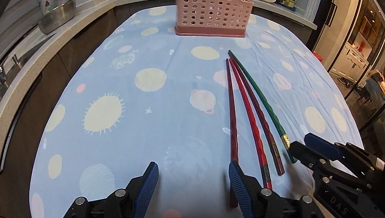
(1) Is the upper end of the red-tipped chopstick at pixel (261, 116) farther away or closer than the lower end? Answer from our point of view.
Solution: Farther away
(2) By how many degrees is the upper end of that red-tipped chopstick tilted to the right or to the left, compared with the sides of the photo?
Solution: 23 degrees to the left
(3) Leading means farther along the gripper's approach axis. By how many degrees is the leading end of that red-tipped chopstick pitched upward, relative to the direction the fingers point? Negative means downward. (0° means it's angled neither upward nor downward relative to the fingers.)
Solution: 42
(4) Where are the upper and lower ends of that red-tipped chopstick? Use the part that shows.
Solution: (234, 61) and (281, 175)
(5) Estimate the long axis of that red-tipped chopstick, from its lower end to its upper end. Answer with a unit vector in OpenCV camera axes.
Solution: x=-0.12, y=-0.78, z=0.61
